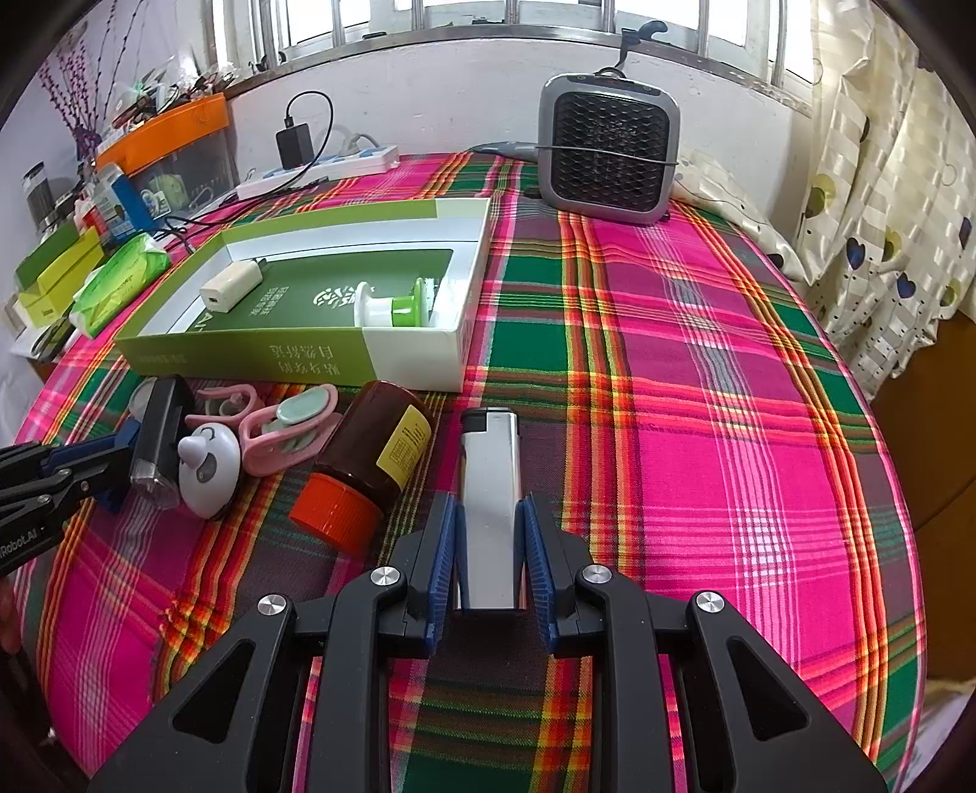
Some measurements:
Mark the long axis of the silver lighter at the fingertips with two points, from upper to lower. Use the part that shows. (490, 407) and (487, 612)
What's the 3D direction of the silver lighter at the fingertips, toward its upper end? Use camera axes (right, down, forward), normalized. (0.01, -0.77, 0.63)
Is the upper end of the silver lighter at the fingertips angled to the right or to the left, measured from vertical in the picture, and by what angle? 1 degree right
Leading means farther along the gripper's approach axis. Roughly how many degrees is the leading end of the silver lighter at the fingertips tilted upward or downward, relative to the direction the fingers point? 38 degrees up
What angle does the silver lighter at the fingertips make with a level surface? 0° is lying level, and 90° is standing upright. 1 degree
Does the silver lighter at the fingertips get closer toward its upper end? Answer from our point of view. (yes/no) no
